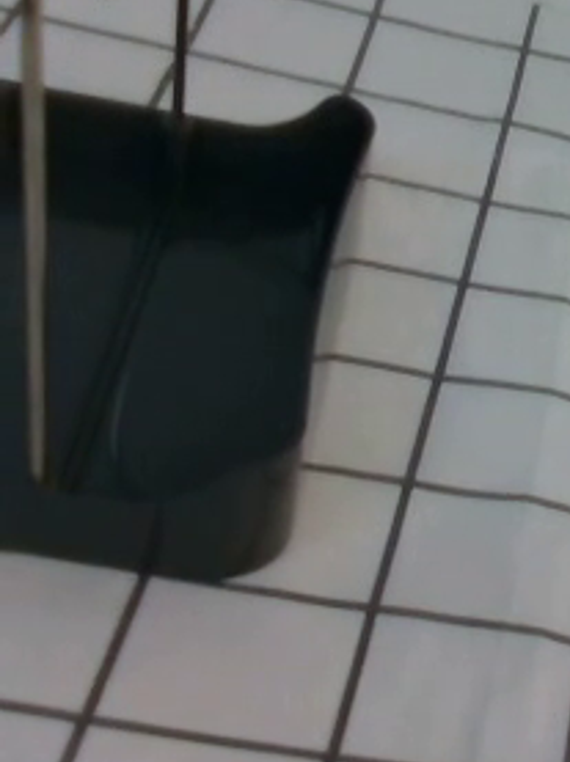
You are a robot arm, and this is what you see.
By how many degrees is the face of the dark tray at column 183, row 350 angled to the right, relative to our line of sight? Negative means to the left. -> 2
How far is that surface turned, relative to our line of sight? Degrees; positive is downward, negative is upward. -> -46
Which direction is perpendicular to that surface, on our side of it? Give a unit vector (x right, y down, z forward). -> [0.06, -0.71, -0.71]
